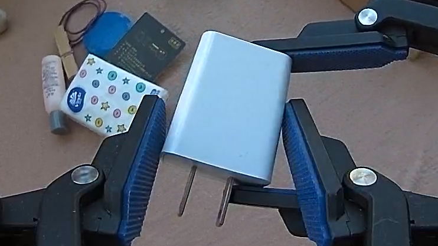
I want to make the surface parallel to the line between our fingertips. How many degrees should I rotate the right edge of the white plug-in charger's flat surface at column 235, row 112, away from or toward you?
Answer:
Turn it 9 deg toward me
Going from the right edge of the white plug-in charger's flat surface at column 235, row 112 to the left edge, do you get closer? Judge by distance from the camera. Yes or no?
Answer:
Yes
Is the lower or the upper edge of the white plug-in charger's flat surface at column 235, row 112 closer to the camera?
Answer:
The lower edge
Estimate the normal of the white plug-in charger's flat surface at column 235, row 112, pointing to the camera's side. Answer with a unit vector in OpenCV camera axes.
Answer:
x=0.16, y=-0.29, z=-0.94
